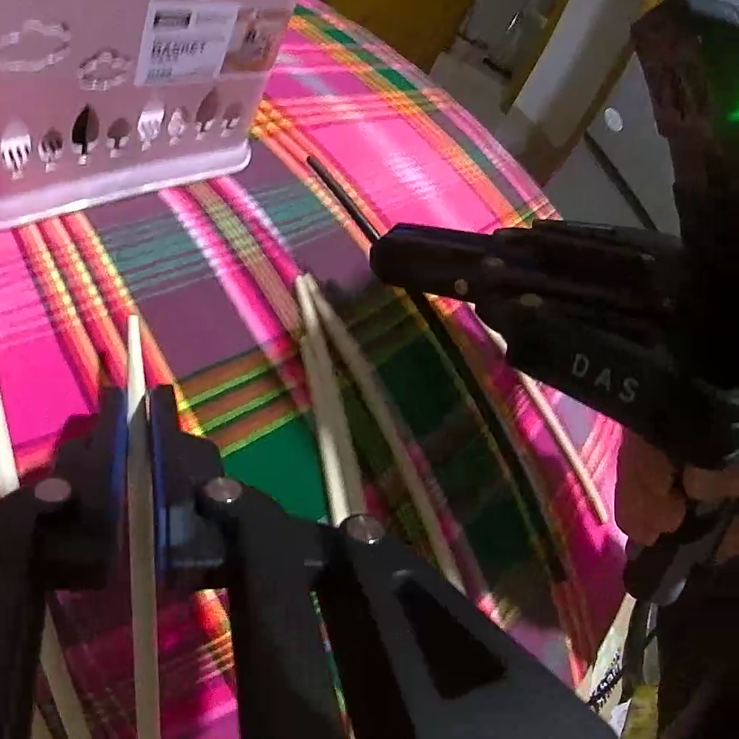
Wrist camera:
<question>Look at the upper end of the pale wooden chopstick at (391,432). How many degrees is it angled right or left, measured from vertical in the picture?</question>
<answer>Left by 25 degrees</answer>
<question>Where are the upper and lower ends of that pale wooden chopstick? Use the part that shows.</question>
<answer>(305,274) and (458,594)</answer>
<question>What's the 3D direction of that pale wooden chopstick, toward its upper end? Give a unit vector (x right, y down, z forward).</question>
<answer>x=-0.49, y=-0.86, z=0.12</answer>
